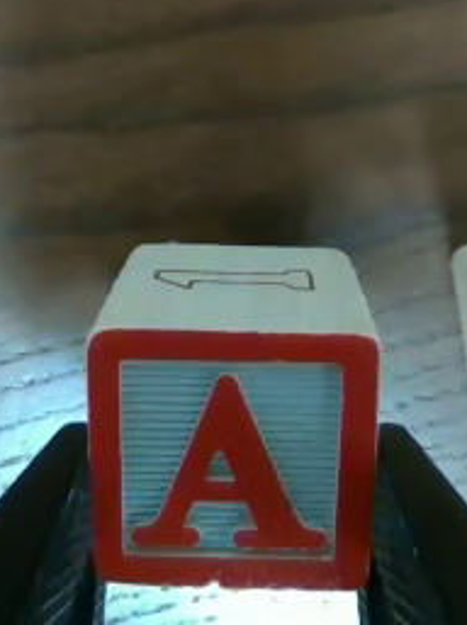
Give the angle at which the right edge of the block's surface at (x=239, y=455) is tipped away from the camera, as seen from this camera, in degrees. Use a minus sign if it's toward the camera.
0

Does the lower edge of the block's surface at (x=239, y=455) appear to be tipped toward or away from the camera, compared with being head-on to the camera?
away

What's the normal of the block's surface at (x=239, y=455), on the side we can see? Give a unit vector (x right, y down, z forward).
x=-0.01, y=0.28, z=-0.96

